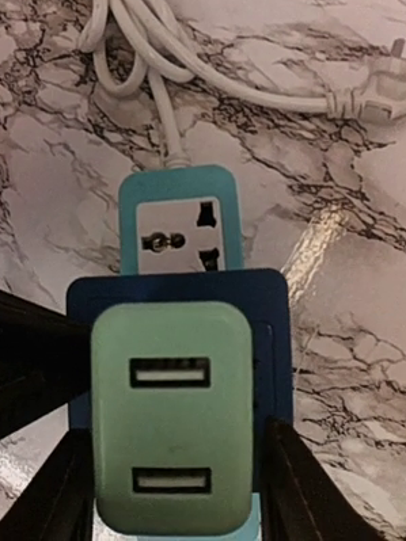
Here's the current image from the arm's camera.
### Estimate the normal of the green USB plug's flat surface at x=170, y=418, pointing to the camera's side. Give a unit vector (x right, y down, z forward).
x=0.00, y=-0.13, z=-0.99

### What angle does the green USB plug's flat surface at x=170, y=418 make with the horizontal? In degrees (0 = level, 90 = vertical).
3°.

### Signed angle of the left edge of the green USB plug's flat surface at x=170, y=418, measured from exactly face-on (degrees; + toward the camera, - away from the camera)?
-4

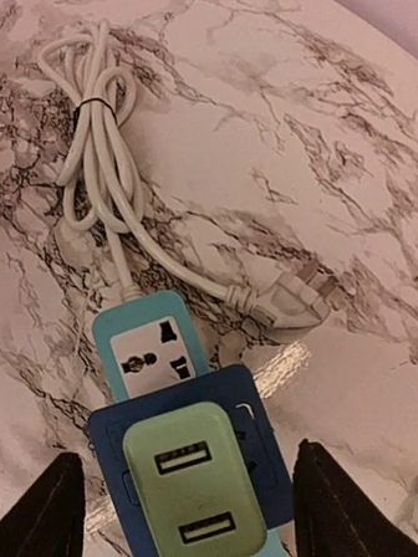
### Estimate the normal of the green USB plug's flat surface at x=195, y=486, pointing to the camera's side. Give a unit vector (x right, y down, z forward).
x=0.01, y=-0.30, z=-0.95

